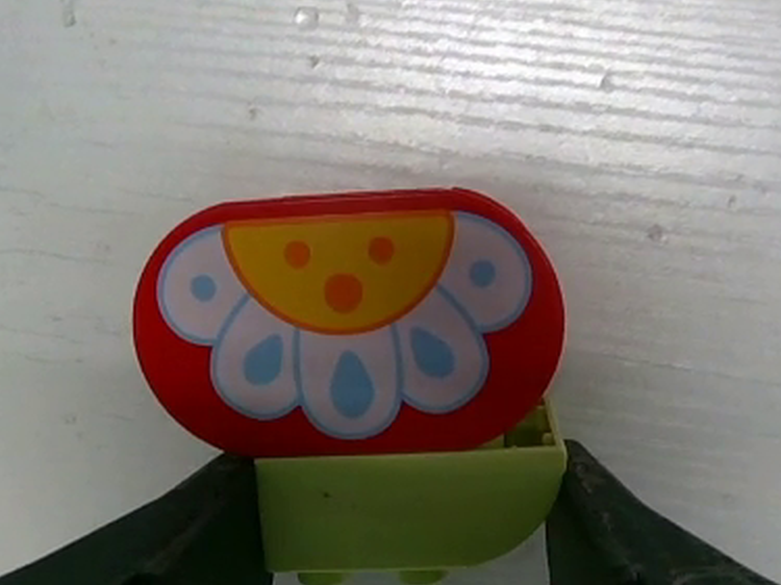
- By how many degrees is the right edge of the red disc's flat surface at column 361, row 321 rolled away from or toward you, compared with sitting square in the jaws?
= toward by 1°
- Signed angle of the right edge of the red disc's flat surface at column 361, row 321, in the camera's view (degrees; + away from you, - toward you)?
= -7
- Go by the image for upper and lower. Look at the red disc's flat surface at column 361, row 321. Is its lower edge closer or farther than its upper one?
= farther
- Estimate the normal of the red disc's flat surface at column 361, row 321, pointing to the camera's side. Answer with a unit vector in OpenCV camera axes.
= x=-0.08, y=0.14, z=-0.99
